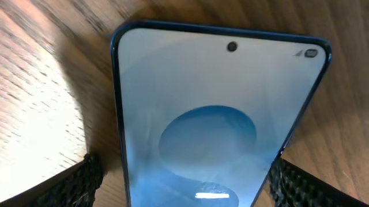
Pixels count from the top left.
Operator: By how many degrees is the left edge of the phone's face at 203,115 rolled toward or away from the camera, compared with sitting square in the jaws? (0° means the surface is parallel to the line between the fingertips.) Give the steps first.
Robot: Normal (right, down, forward): x=0.08, y=0.49, z=-0.87
Line between the fingertips: x=1.00, y=0.01, z=-0.01
Result: 5 degrees toward the camera
